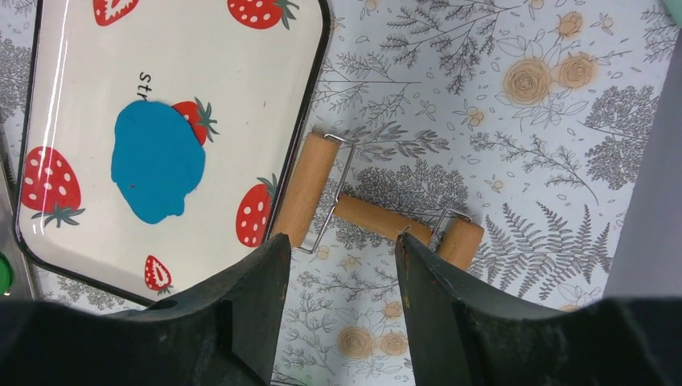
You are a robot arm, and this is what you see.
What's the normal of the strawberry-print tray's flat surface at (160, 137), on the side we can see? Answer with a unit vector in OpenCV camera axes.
[-0.11, 0.18, -0.98]
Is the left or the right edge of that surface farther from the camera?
Left.
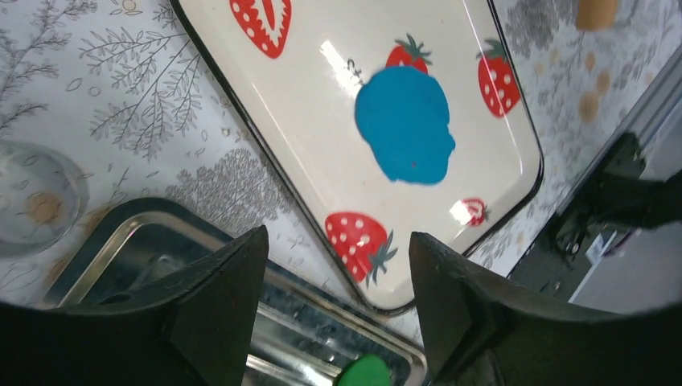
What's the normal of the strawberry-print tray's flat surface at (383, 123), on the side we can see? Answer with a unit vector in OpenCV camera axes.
[0.40, 0.13, -0.91]
